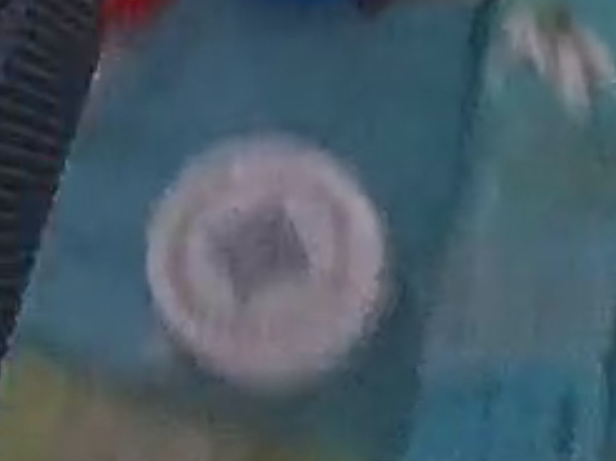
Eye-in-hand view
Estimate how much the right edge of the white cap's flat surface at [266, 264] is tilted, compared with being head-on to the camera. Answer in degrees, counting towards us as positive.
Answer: 14
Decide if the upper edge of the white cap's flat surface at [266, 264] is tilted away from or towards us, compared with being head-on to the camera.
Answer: away
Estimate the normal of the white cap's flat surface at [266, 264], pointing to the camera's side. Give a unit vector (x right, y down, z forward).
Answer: x=-0.21, y=-0.24, z=-0.95
